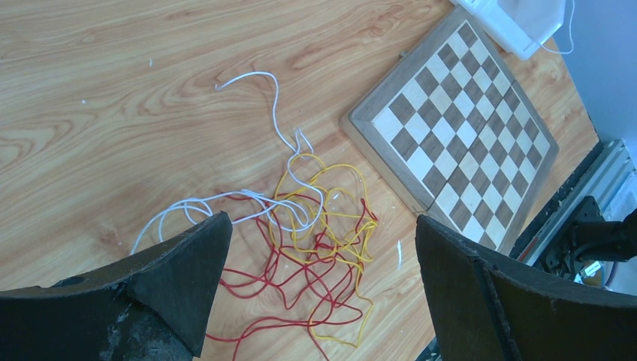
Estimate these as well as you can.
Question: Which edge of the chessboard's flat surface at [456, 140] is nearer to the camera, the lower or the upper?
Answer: The lower edge

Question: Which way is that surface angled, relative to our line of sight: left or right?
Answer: Right

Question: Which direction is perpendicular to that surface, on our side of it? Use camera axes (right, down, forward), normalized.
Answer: [0.43, -0.15, -0.89]

